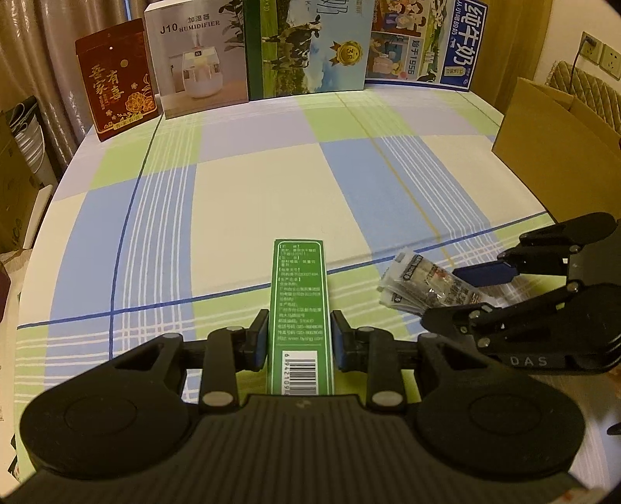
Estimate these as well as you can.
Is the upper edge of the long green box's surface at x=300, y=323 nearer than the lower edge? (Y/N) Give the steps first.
Normal (right, down, forward): [0.04, -0.64, -0.76]
Result: N
